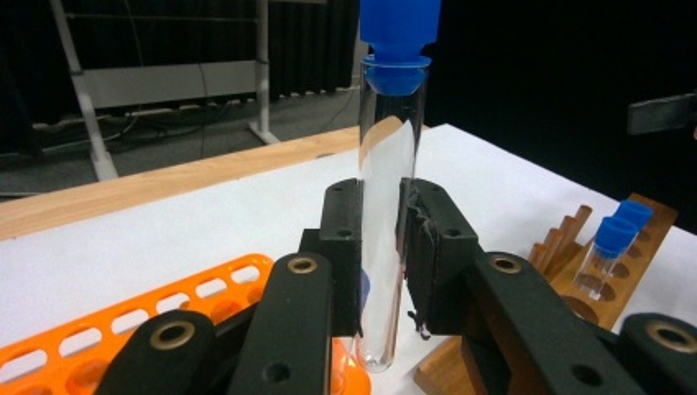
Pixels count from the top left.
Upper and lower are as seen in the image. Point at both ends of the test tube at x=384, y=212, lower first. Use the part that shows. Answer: x=376, y=373 and x=391, y=55
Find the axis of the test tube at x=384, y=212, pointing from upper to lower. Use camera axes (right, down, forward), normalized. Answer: (0.01, 0.88, 0.47)
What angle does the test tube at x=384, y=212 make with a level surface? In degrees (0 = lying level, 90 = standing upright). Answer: 82°.
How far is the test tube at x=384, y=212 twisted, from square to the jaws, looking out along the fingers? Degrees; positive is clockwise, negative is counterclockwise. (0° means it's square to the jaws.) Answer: 0
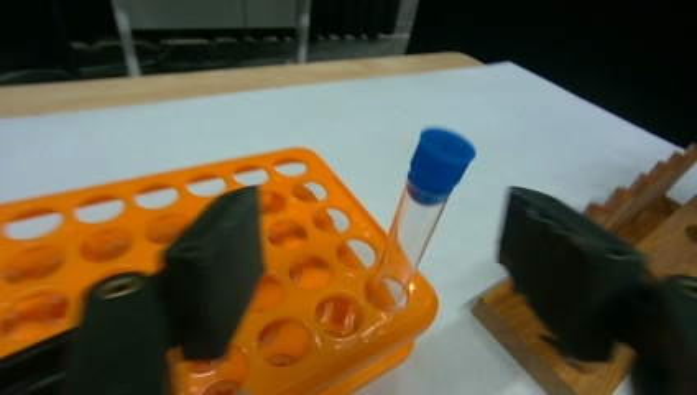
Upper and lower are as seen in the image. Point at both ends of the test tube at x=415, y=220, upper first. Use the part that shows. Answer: x=452, y=131 and x=379, y=309
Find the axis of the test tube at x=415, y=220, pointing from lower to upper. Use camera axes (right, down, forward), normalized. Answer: (0.16, -0.74, -0.66)
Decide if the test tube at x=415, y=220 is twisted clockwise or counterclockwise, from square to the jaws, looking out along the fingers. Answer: Clockwise.
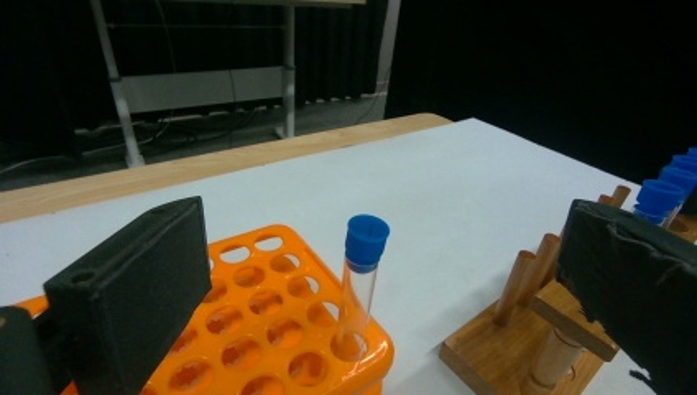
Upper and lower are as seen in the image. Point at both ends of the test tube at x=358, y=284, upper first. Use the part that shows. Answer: x=368, y=214 and x=346, y=360
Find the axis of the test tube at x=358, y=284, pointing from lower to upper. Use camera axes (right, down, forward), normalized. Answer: (0.09, -0.84, -0.53)
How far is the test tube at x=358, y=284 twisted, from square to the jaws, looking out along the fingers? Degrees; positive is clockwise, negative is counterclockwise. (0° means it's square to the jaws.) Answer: 5
